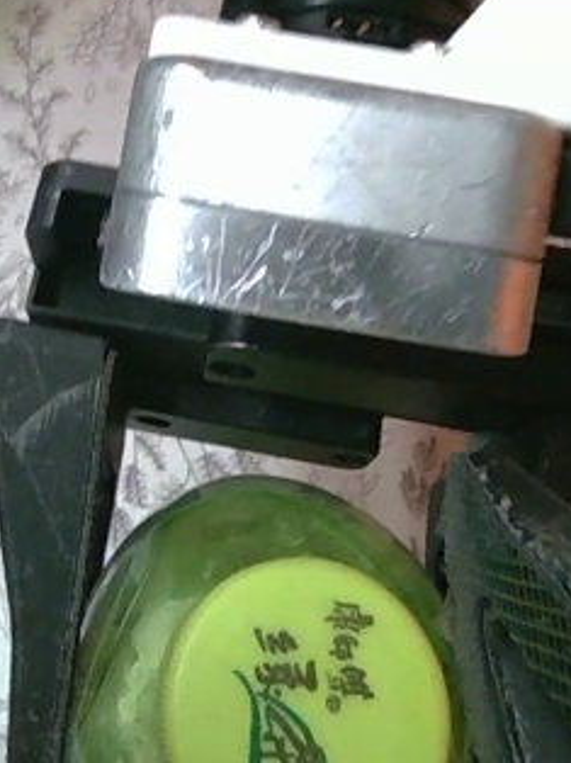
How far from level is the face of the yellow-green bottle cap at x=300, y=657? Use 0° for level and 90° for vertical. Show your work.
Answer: Normal (right, down, forward): [0.13, -0.19, -0.97]
Up: [0.20, -0.31, -0.93]
Result: 8°
